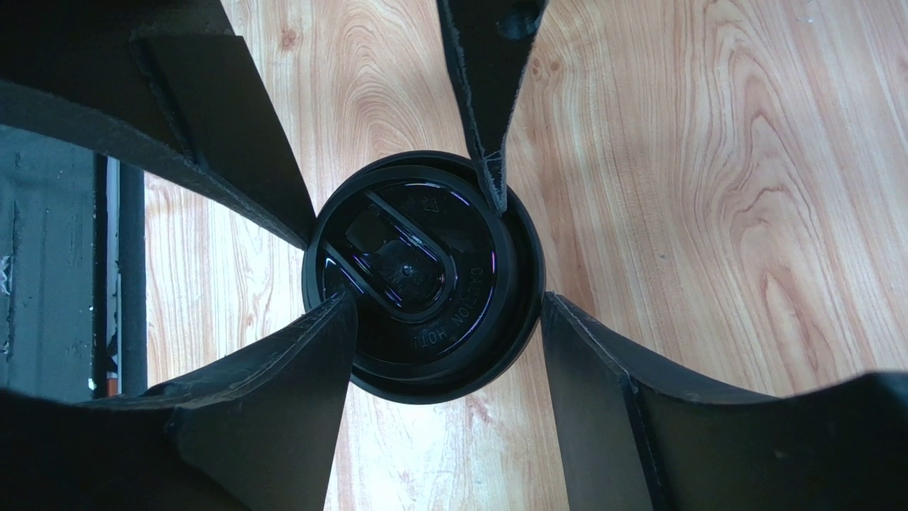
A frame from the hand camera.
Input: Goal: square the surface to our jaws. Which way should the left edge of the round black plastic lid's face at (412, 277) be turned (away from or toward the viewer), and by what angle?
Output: turn it 10 degrees toward the viewer
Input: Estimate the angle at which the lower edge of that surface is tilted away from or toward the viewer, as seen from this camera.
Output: 3 degrees toward
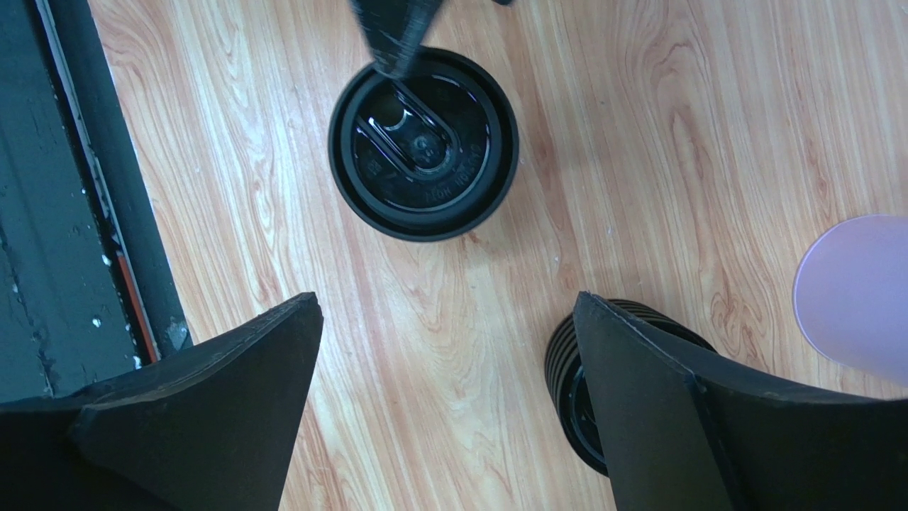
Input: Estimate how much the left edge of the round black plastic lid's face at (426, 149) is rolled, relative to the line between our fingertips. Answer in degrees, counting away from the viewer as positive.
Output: 1
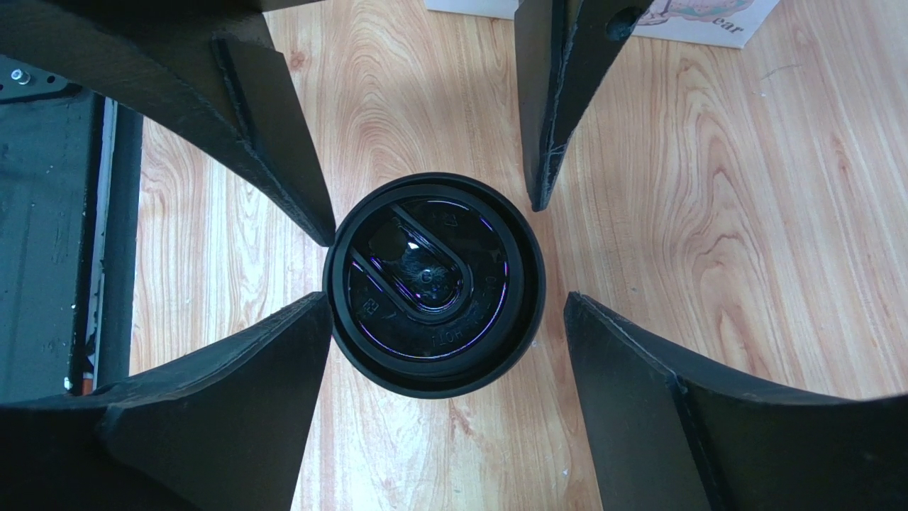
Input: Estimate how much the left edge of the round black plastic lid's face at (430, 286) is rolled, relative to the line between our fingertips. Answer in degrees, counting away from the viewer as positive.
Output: 5
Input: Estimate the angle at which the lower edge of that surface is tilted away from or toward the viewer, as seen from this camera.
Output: 6 degrees toward
